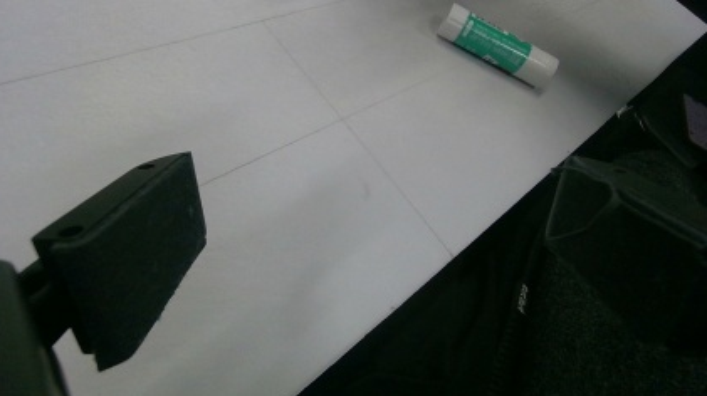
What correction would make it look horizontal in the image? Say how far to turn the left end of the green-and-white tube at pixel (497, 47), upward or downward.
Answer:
turn it 28° down
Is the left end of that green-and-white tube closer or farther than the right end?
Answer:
closer
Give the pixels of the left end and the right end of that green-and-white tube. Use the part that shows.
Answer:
(444, 18) and (552, 76)
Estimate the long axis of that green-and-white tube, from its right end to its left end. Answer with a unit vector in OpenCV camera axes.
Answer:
(-0.90, -0.44, -0.08)
